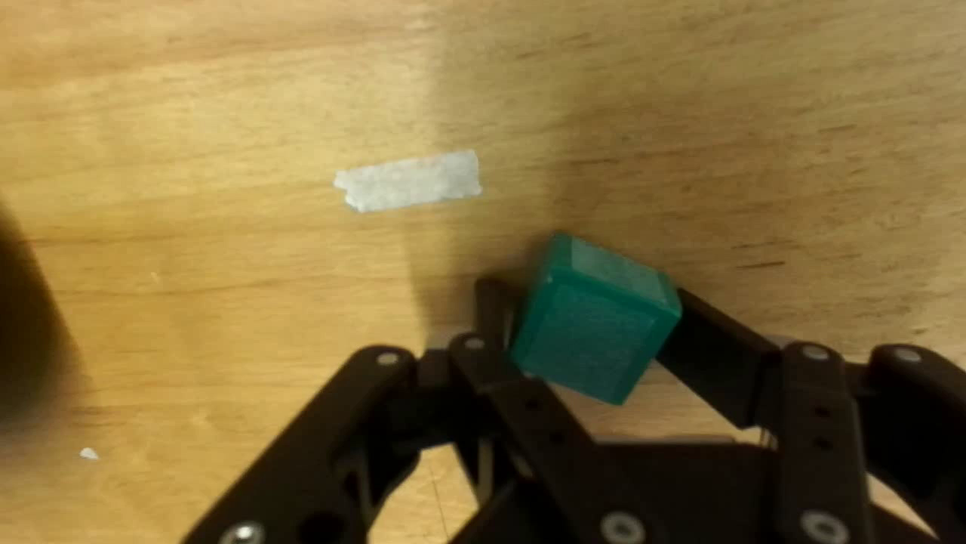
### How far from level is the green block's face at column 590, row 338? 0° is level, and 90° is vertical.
2 deg

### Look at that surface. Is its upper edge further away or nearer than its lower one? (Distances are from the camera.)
Nearer

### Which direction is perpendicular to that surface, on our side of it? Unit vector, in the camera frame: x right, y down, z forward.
[-0.11, 0.43, -0.90]

